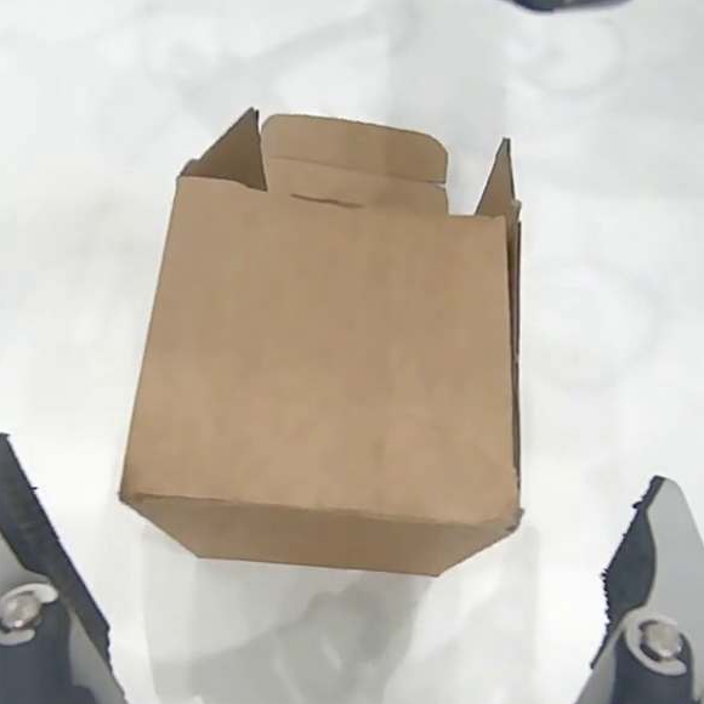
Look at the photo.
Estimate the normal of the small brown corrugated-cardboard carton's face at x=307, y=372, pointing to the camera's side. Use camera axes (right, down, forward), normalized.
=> [0.07, -0.50, -0.86]
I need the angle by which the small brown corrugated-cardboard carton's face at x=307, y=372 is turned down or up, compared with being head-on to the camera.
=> 28° up
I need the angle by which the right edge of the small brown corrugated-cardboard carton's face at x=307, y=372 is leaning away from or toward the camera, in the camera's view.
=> 0°
